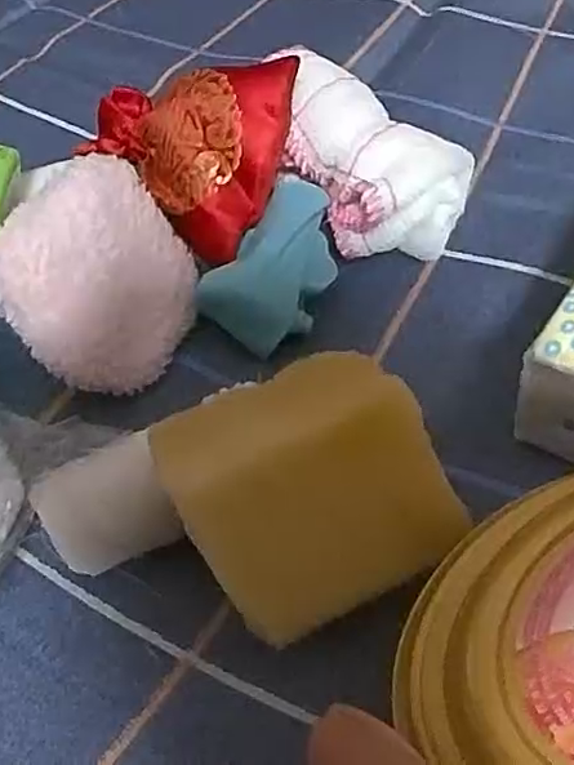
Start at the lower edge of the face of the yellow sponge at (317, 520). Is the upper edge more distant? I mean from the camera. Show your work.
Normal (right, down, forward): (0.31, 0.18, -0.93)
Result: no
